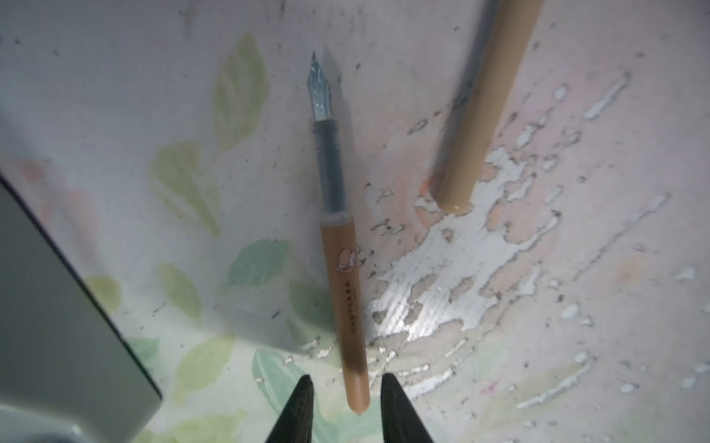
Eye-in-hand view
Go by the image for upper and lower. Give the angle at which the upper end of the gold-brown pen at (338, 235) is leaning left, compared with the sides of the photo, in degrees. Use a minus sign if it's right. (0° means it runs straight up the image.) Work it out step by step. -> Ends: upper (315, 53); lower (360, 413)
Result: 7
